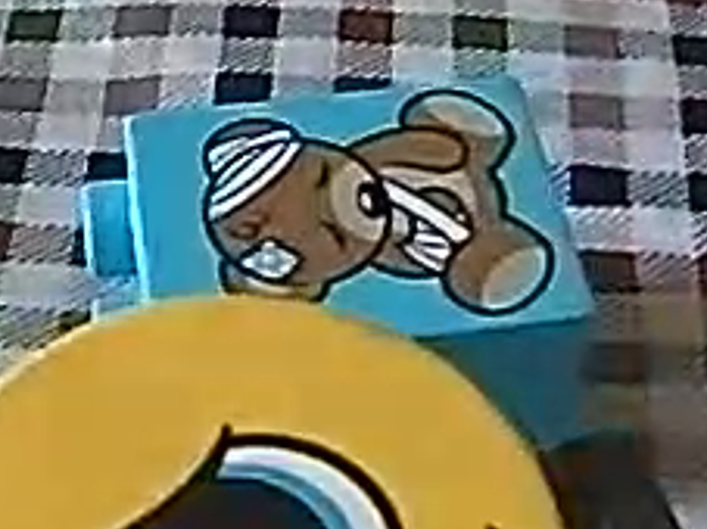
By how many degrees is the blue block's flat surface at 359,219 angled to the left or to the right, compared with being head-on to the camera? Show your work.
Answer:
Normal (right, down, forward): (0.03, -0.68, -0.73)
Result: 3 degrees right
